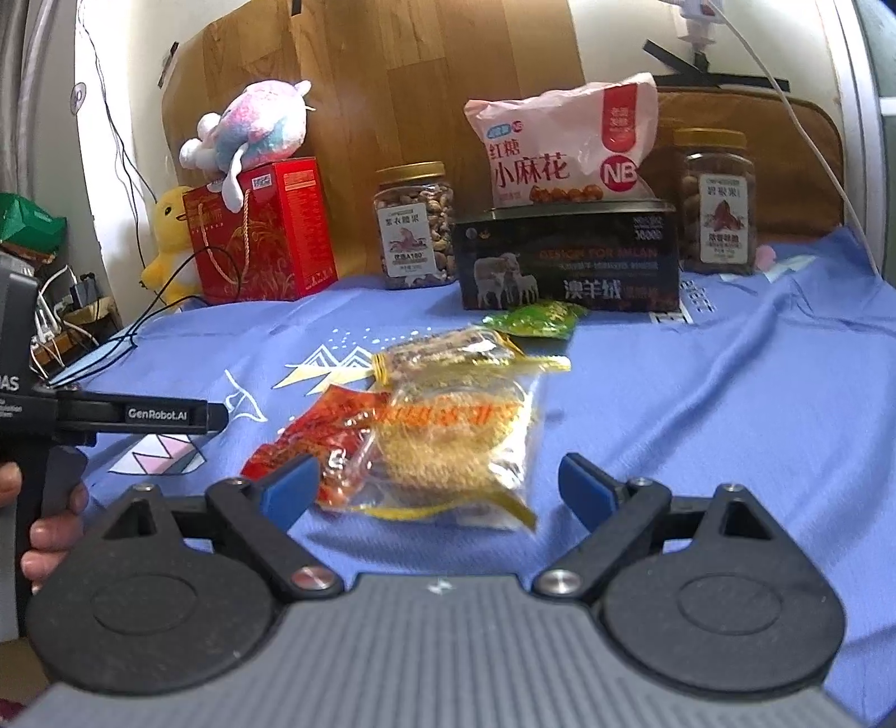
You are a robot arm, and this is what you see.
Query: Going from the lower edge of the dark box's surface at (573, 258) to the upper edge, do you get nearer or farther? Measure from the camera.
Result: Nearer.
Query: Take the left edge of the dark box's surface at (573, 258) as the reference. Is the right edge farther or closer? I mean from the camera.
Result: Closer.
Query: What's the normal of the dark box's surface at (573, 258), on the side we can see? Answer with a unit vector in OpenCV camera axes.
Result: (-0.42, 0.41, -0.81)
